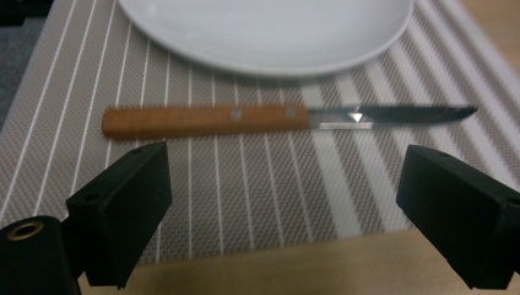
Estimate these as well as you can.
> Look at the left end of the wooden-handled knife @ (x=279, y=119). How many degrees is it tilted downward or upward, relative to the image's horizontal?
down by 2°
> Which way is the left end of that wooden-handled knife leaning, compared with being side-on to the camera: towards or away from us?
towards
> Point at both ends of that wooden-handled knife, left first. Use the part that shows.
(x=101, y=124) and (x=477, y=114)
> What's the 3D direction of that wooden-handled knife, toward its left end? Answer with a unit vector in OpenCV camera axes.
[-0.98, 0.05, -0.19]
